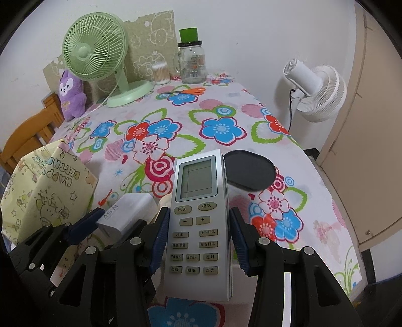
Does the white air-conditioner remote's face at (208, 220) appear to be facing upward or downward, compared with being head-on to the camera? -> up
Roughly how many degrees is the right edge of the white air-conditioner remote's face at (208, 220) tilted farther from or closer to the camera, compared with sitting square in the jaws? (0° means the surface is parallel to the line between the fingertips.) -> closer by 21°
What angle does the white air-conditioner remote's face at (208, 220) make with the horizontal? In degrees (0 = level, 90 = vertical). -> 16°
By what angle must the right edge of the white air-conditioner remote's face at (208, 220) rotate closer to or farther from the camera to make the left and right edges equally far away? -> turn it farther from the camera by 19°
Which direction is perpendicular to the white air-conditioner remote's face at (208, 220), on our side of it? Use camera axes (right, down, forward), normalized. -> x=-0.35, y=-0.62, z=-0.71
